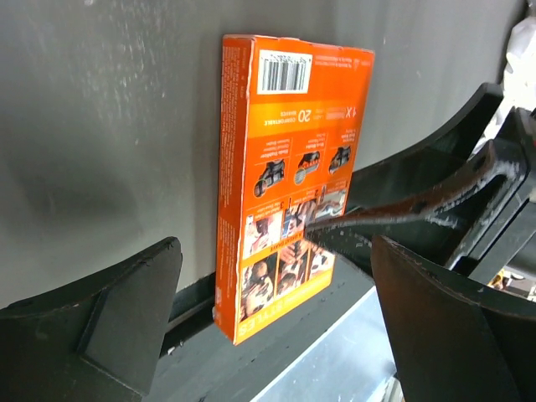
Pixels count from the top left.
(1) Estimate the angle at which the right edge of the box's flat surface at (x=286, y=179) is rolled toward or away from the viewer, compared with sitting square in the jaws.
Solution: Away by 43 degrees.
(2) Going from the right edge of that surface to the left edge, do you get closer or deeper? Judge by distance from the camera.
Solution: Closer.
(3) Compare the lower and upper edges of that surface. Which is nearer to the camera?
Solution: Upper.
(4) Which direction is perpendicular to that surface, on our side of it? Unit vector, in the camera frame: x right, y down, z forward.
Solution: x=0.67, y=0.37, z=-0.65
